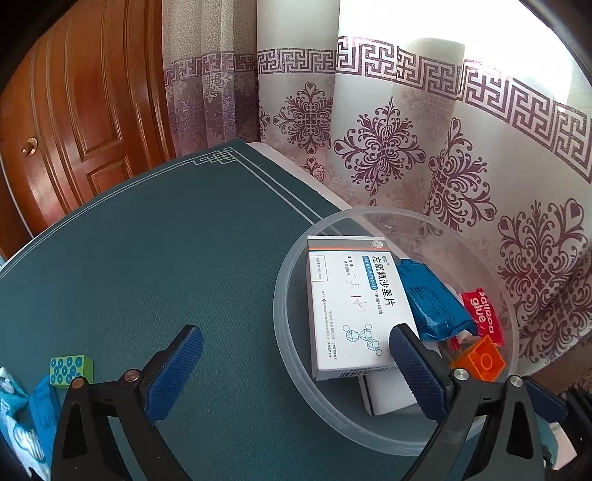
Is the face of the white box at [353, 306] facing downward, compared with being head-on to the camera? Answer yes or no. No
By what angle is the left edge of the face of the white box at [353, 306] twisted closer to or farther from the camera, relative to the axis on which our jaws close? Closer by 1 degree
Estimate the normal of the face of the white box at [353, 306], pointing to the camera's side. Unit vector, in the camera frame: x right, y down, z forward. (0.02, -0.72, -0.69)
